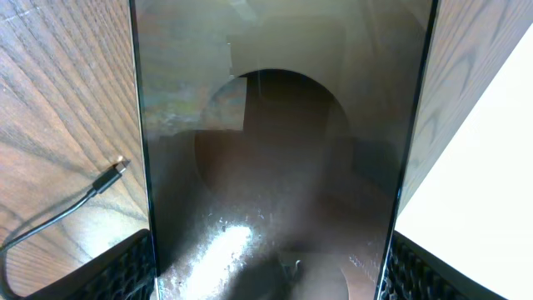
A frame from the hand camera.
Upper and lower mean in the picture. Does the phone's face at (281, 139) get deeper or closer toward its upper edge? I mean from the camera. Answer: closer
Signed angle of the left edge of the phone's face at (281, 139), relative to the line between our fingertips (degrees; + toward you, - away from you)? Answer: 0
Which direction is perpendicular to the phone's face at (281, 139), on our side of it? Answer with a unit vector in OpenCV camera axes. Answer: x=-0.02, y=0.29, z=-0.96
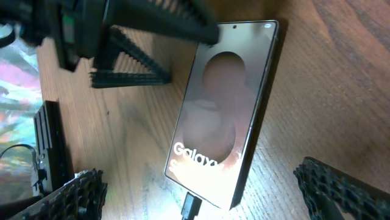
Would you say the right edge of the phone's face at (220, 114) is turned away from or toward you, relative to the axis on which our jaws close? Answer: toward
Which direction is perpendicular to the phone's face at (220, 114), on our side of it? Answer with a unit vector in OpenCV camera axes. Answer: x=-0.59, y=-0.12, z=-0.80
